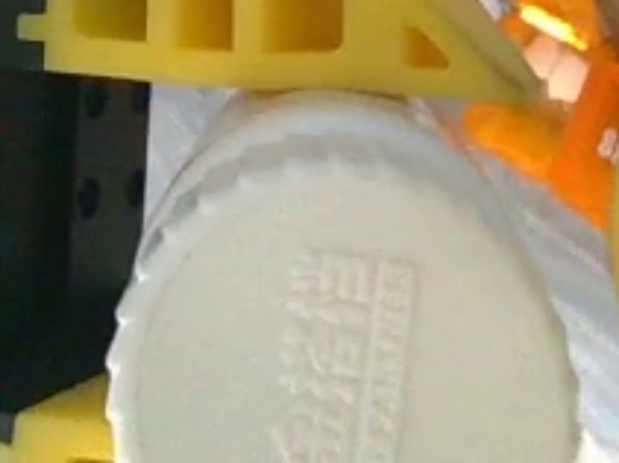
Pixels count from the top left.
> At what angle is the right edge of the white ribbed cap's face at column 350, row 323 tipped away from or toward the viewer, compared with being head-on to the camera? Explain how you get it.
Normal (right, down, forward): x=-0.03, y=0.25, z=-0.97
Result: 0°
